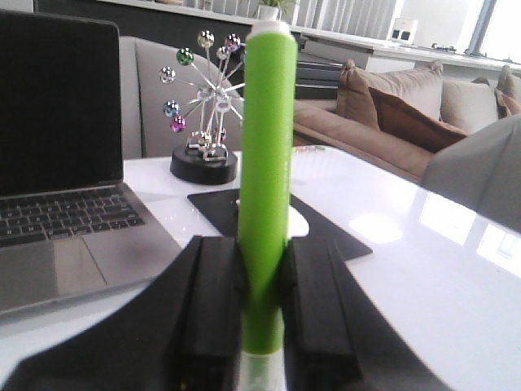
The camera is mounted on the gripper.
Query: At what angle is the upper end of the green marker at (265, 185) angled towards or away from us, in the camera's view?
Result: 5 degrees towards us
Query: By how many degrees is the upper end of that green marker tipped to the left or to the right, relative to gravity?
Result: 11 degrees to the left
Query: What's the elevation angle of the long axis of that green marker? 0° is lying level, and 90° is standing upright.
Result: 69 degrees
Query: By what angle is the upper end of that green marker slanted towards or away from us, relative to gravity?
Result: 18 degrees away from us
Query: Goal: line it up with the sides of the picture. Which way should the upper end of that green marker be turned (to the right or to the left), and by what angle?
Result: turn it 1 degree to the left
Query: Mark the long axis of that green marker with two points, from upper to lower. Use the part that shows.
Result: (269, 20) and (261, 354)
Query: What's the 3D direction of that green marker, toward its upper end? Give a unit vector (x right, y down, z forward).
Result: [0.02, -0.99, -0.10]
